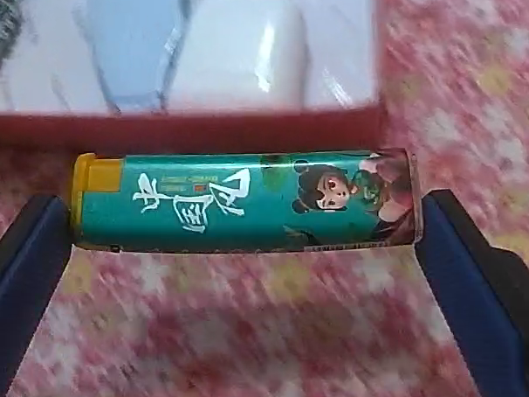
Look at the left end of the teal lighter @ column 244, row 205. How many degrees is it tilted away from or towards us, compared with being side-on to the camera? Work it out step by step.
Ends: left column 69, row 200; right column 419, row 199
Axis, right to left (right, down, forward): [-1.00, 0.01, 0.05]
Result: 5° away
